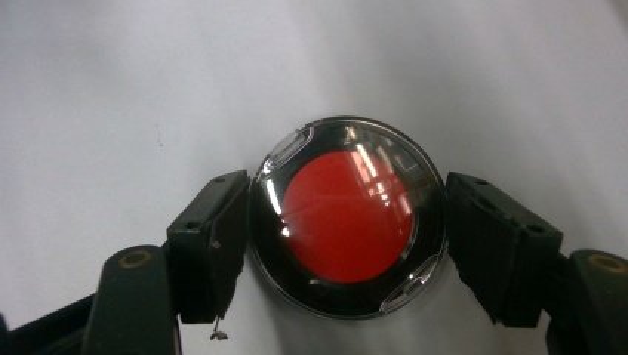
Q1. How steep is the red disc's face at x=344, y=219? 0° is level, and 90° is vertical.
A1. 1°.

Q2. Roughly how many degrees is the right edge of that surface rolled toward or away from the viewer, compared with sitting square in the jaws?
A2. Toward the viewer by 3°.

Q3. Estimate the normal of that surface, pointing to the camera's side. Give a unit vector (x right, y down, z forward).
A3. (-0.04, -0.13, -0.99)

